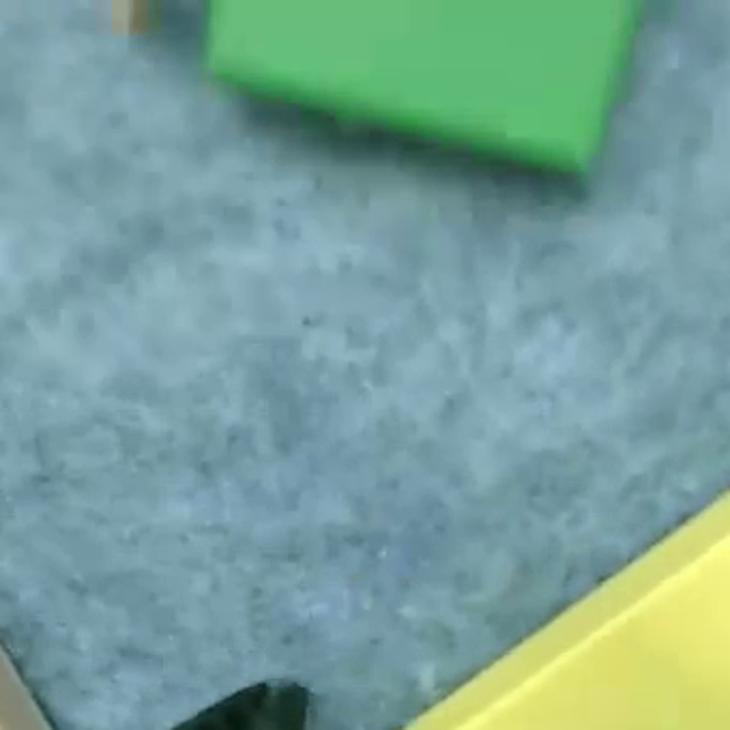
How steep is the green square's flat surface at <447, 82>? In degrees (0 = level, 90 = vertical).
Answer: 2°
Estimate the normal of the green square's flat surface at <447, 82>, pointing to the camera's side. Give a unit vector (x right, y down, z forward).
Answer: (-0.03, 0.27, -0.96)
